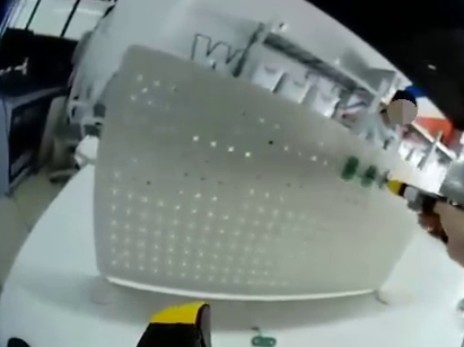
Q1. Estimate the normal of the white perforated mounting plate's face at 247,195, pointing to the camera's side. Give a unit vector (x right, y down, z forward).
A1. x=0.14, y=0.35, z=-0.93

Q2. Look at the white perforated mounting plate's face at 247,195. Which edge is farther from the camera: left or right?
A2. Right.

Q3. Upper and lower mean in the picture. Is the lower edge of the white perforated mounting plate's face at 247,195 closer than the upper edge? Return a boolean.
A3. False

